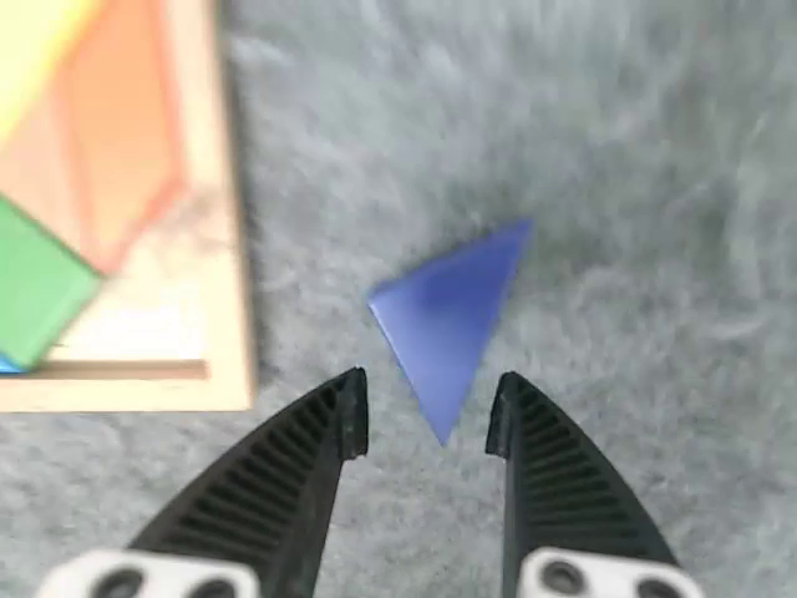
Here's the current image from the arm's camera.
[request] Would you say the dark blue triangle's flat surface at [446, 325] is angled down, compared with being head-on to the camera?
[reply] yes
